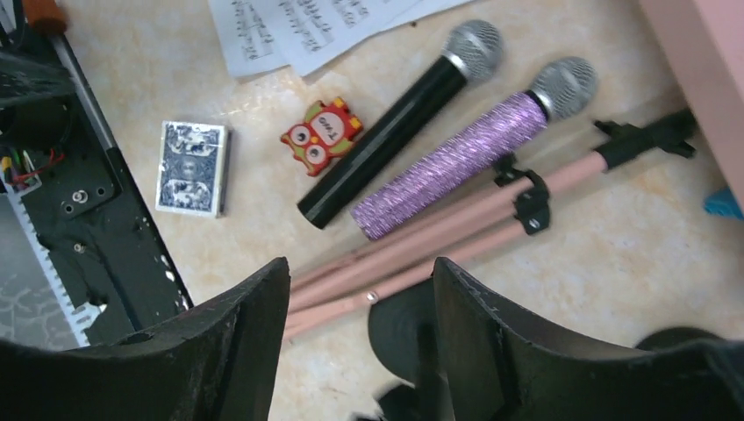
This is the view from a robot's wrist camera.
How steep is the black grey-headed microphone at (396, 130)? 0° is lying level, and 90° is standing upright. 3 degrees.
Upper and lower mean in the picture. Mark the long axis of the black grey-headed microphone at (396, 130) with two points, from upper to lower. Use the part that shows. (497, 29) and (307, 219)
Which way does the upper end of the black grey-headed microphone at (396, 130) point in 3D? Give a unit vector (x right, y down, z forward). (0.71, -0.69, -0.13)
